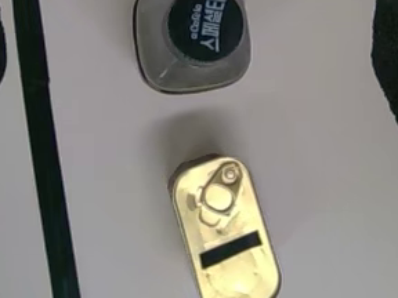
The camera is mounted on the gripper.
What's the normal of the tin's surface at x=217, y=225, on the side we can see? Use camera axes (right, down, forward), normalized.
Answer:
x=0.12, y=0.12, z=-0.99
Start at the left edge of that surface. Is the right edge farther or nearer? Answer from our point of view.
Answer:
Farther
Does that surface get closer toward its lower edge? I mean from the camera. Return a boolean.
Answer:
False
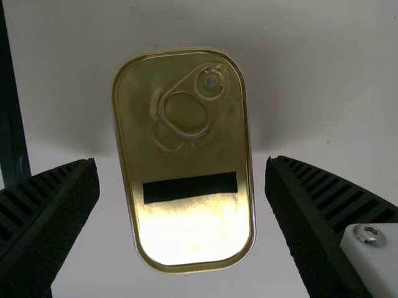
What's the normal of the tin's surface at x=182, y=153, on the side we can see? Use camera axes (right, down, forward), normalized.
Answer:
x=0.00, y=0.21, z=-0.98
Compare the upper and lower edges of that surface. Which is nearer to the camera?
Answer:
Upper
